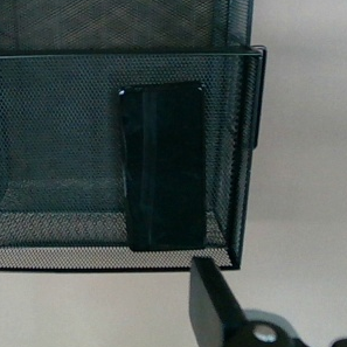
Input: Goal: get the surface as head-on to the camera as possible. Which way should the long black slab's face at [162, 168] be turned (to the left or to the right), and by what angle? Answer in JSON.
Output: {"turn": "left", "degrees": 6}
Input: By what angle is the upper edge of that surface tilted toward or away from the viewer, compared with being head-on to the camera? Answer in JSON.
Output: {"direction": "toward", "degrees": 26}
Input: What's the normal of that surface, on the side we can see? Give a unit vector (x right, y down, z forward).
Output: [0.12, 0.44, -0.89]
